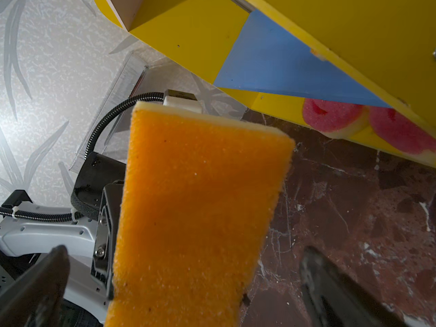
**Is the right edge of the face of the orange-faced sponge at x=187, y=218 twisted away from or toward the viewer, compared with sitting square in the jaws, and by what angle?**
Away by 2°

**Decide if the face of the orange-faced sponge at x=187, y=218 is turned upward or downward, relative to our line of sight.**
Down

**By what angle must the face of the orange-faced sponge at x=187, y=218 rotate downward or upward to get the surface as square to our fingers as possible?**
Turn it down by 14°

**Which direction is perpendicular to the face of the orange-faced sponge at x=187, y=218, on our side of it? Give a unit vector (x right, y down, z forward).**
x=0.19, y=0.37, z=-0.91

